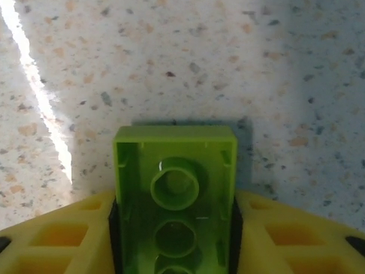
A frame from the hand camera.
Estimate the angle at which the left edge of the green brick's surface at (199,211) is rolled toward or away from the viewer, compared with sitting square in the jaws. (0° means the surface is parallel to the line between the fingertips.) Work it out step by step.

Normal (right, down, forward): (0.04, 0.31, -0.95)
Line between the fingertips: (1.00, -0.01, 0.03)
Result: 1° toward

